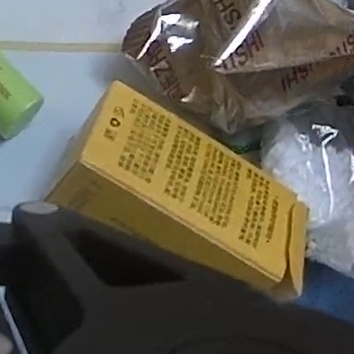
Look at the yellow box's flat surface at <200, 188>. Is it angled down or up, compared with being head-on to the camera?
up
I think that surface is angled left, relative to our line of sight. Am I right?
no
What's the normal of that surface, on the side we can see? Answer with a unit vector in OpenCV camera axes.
(0.51, -0.45, -0.73)
